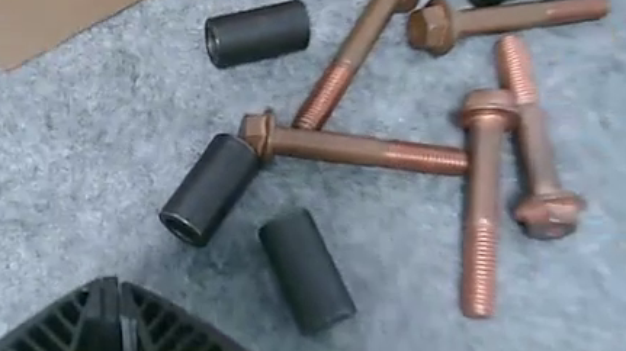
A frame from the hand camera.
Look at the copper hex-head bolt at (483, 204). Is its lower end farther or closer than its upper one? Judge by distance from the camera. closer
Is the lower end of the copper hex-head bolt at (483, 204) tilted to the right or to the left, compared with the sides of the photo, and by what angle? to the left by 3°
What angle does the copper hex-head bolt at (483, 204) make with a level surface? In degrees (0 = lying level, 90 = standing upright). 6°
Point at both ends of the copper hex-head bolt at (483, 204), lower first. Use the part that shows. (477, 318) and (489, 90)
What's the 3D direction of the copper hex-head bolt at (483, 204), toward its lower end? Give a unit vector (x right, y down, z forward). (-0.12, 0.94, -0.33)
